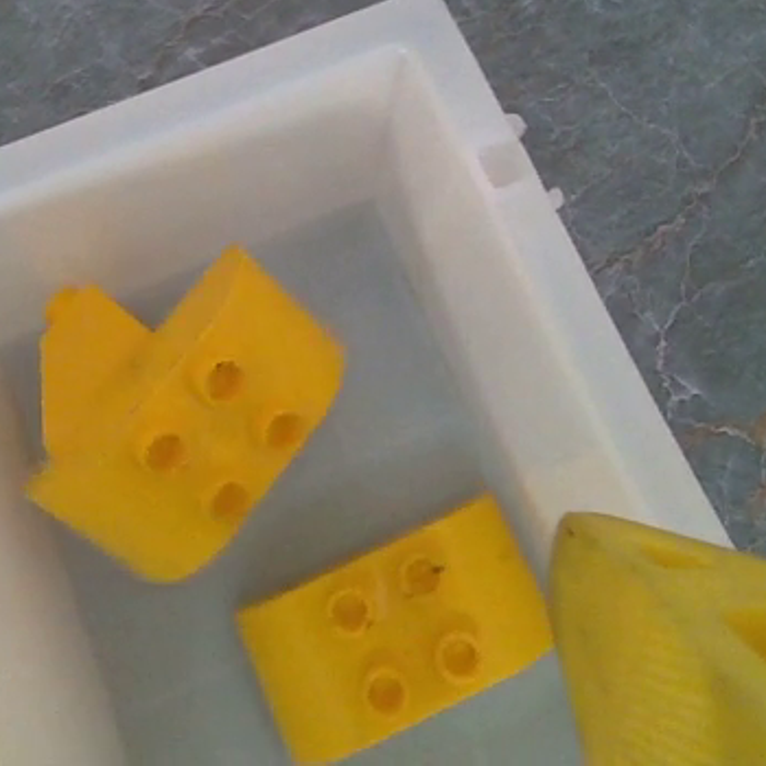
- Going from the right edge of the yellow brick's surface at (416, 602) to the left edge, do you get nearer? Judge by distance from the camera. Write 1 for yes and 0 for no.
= 1
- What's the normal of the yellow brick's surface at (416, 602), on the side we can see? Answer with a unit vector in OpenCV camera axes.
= x=0.18, y=-0.21, z=-0.96
